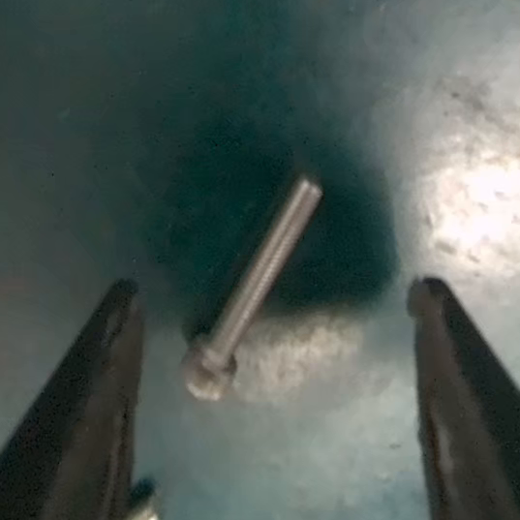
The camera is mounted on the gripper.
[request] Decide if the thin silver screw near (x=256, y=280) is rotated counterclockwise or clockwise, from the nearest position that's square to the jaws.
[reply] clockwise
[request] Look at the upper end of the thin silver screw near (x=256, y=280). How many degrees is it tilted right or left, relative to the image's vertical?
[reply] right by 30°
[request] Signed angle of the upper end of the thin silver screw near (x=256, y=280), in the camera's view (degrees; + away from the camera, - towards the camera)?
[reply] -28
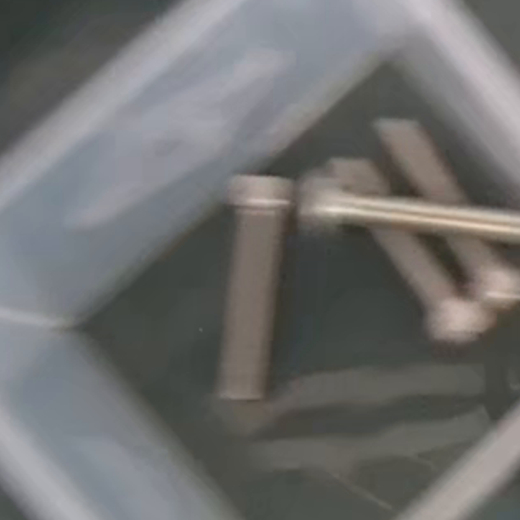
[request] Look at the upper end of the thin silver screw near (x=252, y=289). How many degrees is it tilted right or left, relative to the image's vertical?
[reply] right by 6°
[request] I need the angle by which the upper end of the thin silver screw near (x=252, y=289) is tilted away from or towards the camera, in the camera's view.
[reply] away by 4°
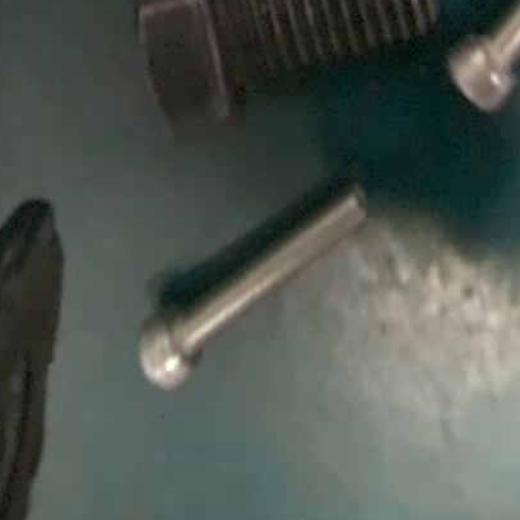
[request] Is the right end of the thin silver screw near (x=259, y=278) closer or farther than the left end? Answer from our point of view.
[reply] closer
